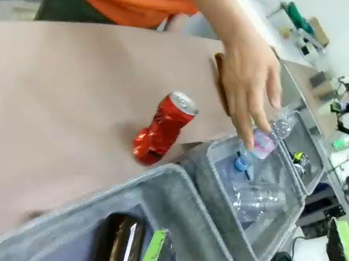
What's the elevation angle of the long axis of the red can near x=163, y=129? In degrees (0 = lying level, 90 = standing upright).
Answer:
73 degrees.
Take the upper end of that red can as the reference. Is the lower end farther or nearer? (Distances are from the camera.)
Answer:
Farther.
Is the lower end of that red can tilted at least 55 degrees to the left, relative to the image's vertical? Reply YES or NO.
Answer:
NO
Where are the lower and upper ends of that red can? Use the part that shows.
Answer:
x=141, y=162 and x=186, y=95
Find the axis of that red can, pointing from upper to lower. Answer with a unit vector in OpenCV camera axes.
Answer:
x=-0.48, y=0.67, z=0.57
